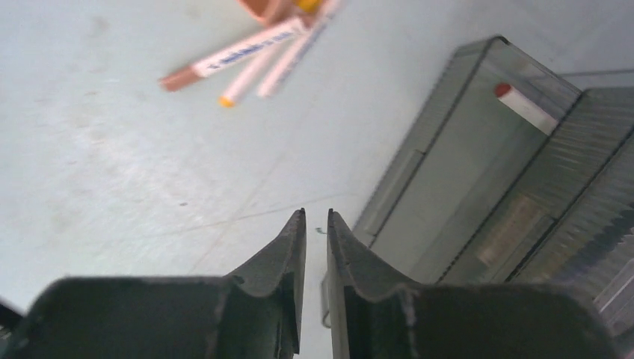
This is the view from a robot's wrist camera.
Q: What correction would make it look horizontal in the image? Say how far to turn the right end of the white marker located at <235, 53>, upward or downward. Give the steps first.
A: Ends: right <304, 21>; left <163, 87>
Result: Turn it downward by 25°
